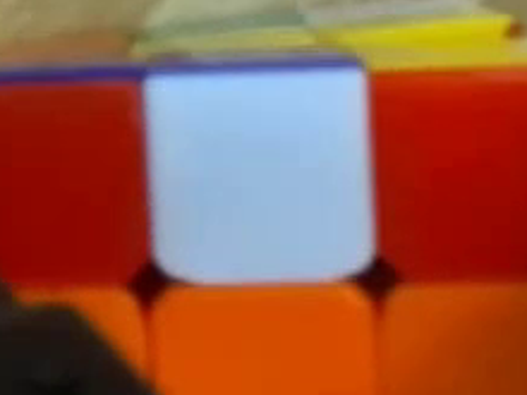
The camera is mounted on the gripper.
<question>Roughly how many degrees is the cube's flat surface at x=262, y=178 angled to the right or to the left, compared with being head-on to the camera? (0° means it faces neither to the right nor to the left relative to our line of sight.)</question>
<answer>8° right</answer>
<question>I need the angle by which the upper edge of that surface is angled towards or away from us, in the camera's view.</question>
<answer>1° towards</answer>
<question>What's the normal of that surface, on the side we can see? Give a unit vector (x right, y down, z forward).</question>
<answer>[0.15, 0.02, -0.99]</answer>
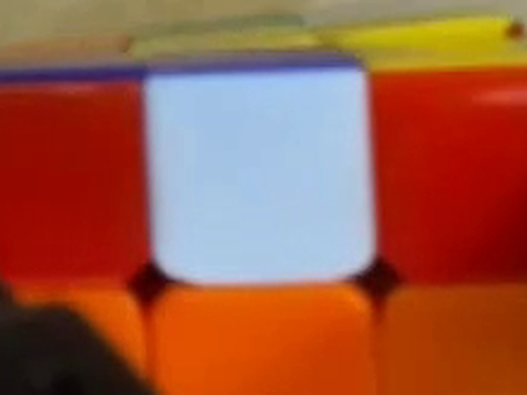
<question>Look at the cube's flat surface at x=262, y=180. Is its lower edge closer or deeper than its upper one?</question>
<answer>deeper</answer>
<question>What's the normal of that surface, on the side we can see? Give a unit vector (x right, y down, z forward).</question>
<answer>[0.10, 0.15, -0.98]</answer>
